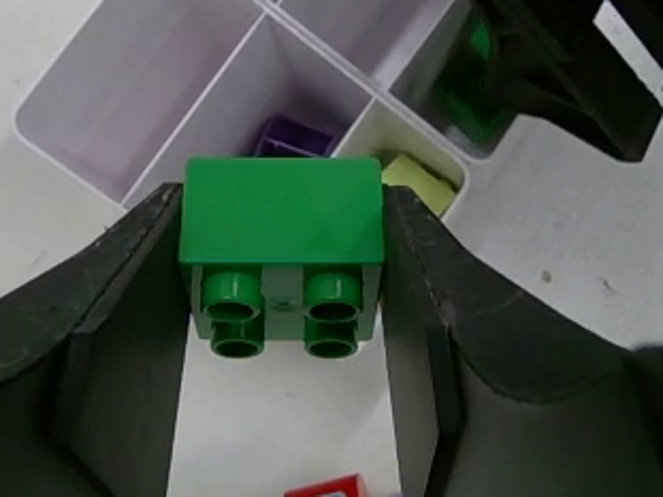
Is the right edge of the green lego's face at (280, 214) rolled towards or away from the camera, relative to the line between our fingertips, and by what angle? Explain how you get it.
Normal (right, down, forward): (0.02, -0.43, -0.90)
Line between the fingertips: (1.00, -0.01, 0.01)
Result: away from the camera by 1°
